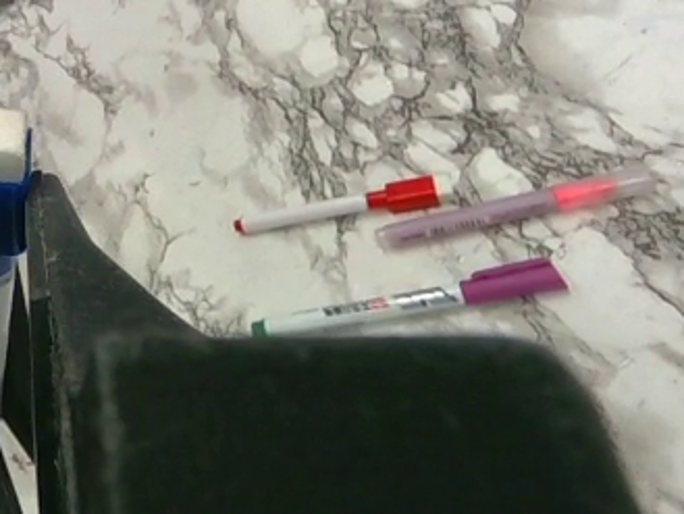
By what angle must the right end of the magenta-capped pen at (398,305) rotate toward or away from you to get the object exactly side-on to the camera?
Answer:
turn it 7° away from me
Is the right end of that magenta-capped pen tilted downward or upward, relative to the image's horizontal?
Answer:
upward
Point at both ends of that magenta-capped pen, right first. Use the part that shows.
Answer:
(562,274) and (252,332)
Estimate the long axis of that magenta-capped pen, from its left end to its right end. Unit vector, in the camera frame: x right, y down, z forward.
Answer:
x=0.96, y=-0.24, z=-0.15
